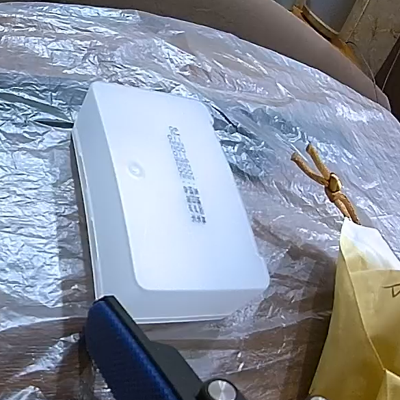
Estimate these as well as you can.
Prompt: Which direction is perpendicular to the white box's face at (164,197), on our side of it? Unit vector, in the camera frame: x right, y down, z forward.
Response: x=0.55, y=-0.53, z=-0.64

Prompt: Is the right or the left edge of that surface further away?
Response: The right edge

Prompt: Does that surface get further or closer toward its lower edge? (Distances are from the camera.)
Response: Closer

